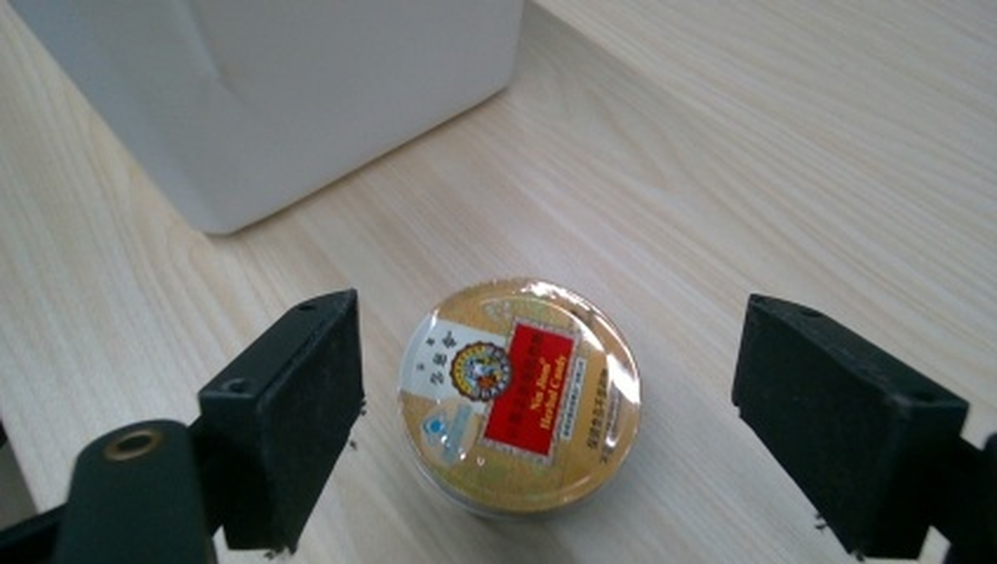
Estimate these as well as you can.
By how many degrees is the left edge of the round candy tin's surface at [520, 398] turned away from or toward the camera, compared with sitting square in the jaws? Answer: 3° toward
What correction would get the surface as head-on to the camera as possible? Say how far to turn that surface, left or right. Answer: turn it 6° left
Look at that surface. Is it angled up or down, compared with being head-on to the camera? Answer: up
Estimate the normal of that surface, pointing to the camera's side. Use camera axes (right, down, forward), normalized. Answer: [0.06, -0.52, -0.85]
